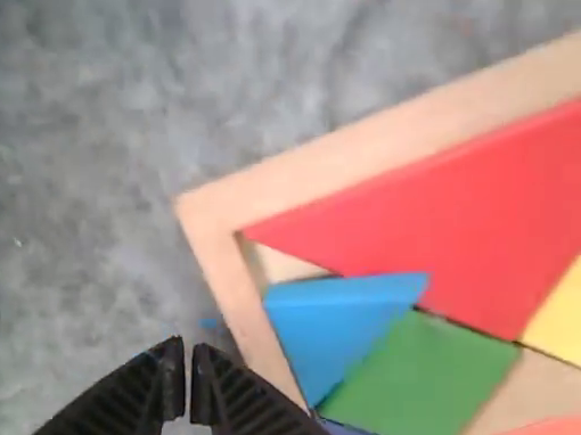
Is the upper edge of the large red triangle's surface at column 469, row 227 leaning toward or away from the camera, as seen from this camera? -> Toward the camera
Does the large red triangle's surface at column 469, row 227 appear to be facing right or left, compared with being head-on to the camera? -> Right
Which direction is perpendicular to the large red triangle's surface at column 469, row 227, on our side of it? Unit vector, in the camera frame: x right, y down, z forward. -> [0.11, 0.31, -0.94]
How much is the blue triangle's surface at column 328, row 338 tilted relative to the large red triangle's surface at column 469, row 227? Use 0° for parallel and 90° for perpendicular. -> 7 degrees
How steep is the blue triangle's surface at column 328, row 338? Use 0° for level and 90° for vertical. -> 6 degrees
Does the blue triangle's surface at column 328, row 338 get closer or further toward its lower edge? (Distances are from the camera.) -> Further
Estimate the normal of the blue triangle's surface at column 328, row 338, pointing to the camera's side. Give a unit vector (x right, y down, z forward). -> [0.06, 0.41, -0.91]
